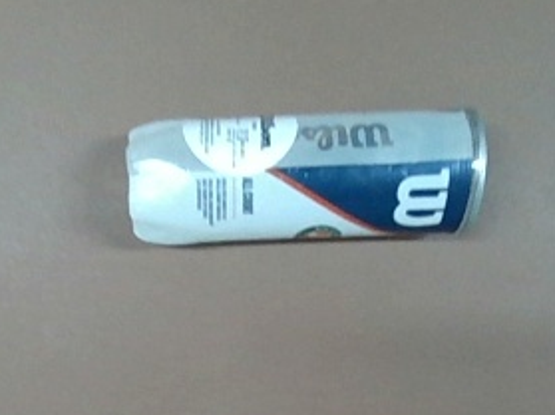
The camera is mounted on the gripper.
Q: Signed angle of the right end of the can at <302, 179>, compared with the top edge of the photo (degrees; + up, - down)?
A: 2
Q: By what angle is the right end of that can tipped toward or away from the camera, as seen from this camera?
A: 7 deg away from the camera
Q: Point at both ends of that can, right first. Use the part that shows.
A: <486, 173> and <128, 185>
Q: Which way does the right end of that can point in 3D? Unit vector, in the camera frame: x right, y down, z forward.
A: [1.00, -0.02, 0.08]
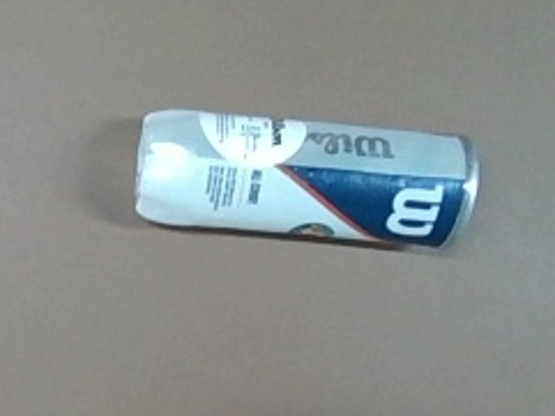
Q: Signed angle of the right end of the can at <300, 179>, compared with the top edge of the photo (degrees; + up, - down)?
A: -6
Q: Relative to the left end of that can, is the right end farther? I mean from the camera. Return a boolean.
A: true
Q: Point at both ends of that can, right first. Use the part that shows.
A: <475, 198> and <137, 161>
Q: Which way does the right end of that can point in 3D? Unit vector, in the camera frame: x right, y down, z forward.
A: [0.97, 0.12, 0.19]
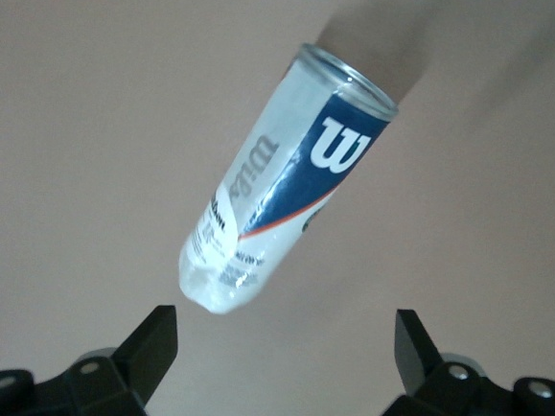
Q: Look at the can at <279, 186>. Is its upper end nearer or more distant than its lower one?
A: nearer
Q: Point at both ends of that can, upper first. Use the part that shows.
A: <353, 69> and <203, 307>
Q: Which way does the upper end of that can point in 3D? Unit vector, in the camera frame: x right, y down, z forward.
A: [0.47, -0.73, -0.50]
